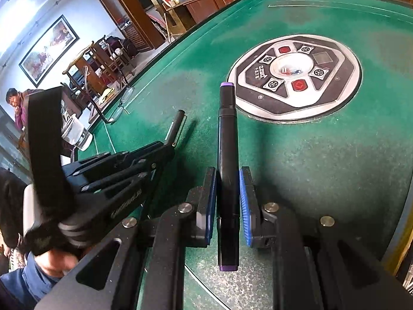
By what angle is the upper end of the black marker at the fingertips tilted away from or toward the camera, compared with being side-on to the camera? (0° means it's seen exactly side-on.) Away from the camera by 22 degrees.
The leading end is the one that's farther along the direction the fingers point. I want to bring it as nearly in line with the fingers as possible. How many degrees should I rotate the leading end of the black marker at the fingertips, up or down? Turn it down by 42 degrees.
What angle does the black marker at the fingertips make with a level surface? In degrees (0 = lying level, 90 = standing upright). 6 degrees.
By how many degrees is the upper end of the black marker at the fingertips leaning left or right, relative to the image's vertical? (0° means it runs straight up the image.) 0 degrees.
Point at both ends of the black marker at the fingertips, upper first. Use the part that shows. (227,82) and (228,271)
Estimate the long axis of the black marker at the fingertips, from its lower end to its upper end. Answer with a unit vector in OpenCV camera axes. (0.05, -0.92, 0.40)
